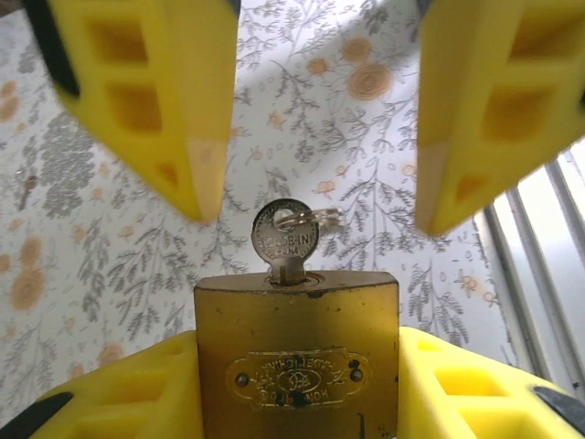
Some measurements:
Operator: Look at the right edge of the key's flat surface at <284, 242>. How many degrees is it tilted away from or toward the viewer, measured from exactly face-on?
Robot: 3 degrees away
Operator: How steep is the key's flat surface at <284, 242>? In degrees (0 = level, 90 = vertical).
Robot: 33 degrees
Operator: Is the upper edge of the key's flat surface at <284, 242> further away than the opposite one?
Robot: No
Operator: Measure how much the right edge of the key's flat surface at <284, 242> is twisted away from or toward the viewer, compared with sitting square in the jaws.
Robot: 5 degrees away
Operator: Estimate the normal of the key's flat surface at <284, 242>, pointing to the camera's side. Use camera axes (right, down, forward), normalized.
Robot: x=0.06, y=0.09, z=-0.99
